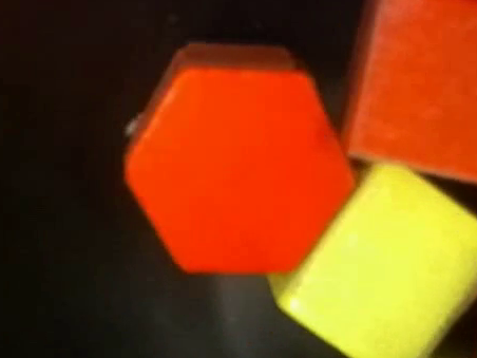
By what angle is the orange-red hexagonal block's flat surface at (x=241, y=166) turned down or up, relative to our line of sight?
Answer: 23 deg down
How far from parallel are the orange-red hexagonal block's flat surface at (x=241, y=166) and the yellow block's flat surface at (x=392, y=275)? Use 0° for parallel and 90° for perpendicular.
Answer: 18 deg
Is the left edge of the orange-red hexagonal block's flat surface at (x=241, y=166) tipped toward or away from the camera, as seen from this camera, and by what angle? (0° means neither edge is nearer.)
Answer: 3 deg toward
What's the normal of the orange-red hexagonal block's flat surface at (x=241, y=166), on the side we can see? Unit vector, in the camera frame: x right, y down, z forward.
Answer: [0.05, 0.41, -0.91]
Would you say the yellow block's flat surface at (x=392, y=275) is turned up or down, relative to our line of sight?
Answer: down
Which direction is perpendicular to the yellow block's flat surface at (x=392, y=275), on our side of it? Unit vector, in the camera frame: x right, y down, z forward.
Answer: [-0.07, 0.14, -0.99]
